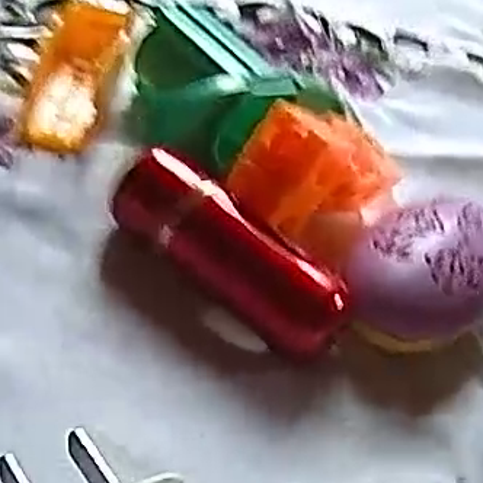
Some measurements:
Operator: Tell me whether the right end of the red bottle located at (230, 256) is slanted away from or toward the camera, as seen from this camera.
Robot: Toward
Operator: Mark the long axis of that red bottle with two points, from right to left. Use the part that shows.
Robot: (331, 342) and (128, 171)
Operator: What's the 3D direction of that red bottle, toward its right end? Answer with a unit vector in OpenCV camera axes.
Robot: [0.73, 0.62, -0.30]
